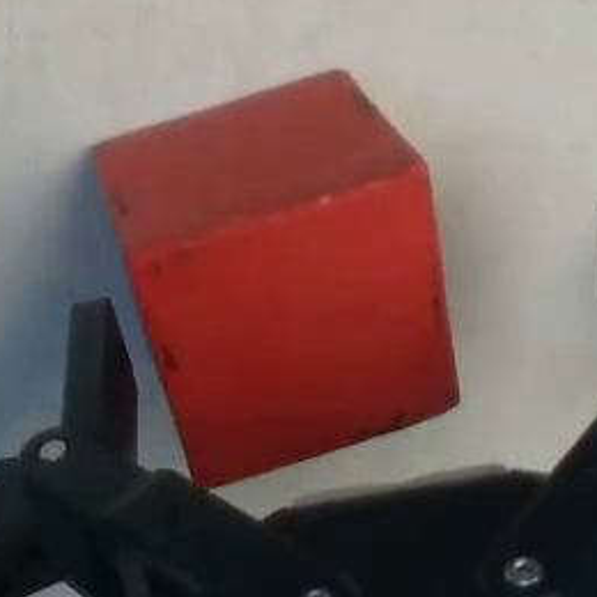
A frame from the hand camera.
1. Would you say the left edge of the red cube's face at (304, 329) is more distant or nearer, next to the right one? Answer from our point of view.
nearer
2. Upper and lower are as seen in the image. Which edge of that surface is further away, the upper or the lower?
the lower edge
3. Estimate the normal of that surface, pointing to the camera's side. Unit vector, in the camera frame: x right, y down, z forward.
x=0.22, y=0.43, z=-0.88
